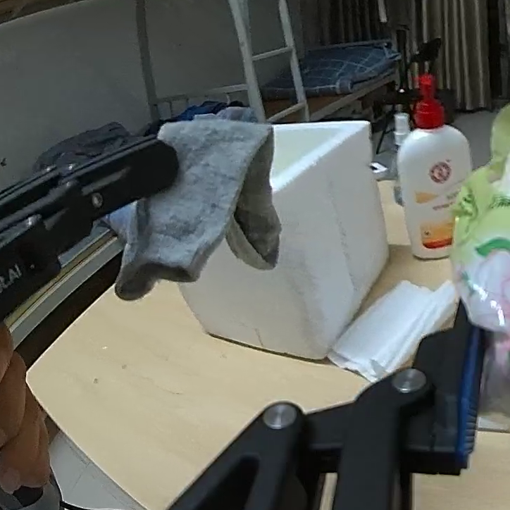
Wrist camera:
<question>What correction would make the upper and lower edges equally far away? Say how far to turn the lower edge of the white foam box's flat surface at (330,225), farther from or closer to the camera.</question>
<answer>Turn it 5° closer to the camera.</answer>
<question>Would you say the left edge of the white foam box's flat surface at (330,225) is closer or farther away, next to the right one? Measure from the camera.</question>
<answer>Closer.</answer>
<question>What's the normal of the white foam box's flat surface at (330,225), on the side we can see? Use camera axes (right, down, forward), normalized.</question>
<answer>x=0.76, y=0.08, z=-0.65</answer>
